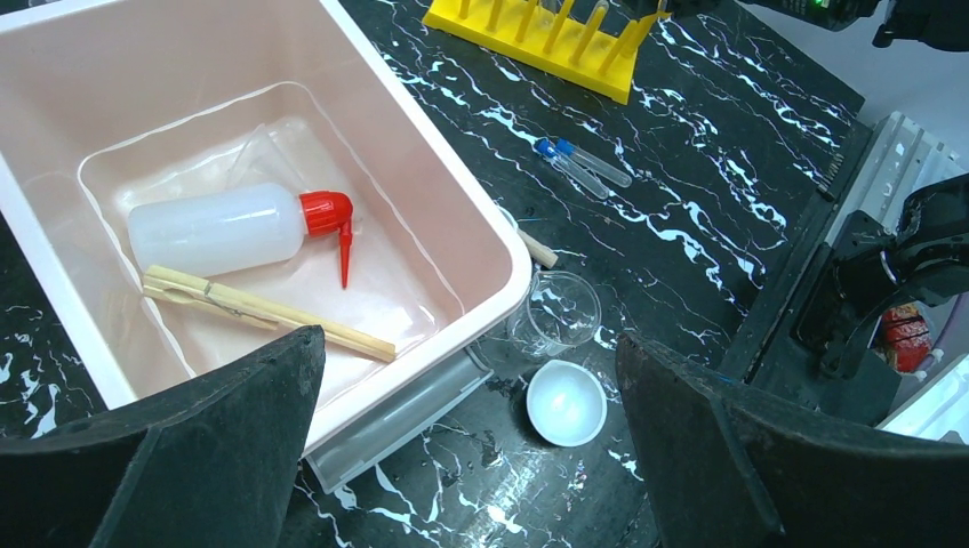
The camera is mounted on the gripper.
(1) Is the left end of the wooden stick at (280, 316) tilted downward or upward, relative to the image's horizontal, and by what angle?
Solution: 16 degrees up
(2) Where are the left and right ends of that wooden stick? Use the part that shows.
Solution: (144, 277) and (397, 350)
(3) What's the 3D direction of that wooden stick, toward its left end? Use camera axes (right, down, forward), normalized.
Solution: [-0.88, -0.32, -0.35]
